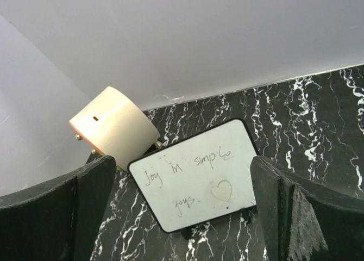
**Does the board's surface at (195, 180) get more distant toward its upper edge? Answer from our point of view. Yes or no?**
no

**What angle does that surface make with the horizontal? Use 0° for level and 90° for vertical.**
57 degrees

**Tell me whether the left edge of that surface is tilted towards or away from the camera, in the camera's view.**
away

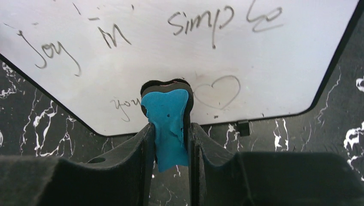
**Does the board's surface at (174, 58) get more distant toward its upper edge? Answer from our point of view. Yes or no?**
no

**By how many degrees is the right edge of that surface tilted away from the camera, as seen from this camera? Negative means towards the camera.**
-3

